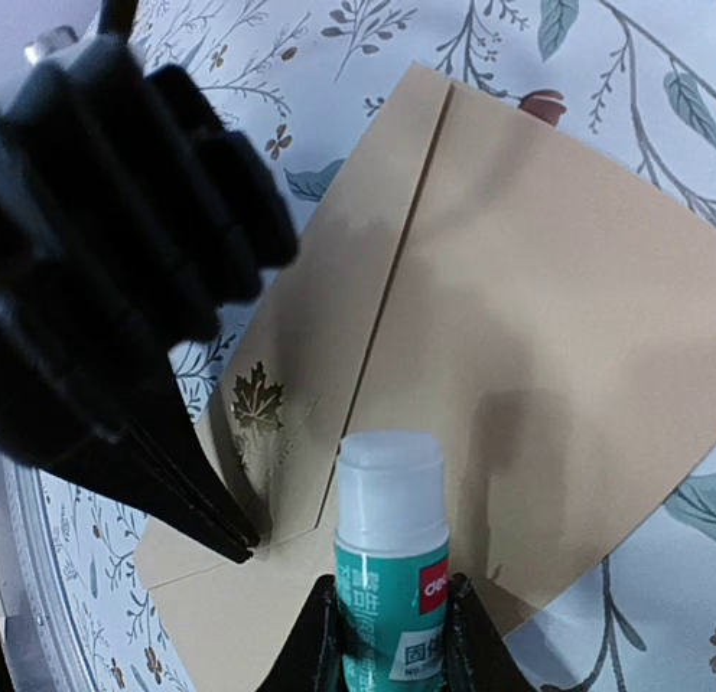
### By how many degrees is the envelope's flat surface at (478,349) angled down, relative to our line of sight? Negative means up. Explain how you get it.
Normal (right, down, forward): (-0.63, -0.10, -0.77)
Result: -6

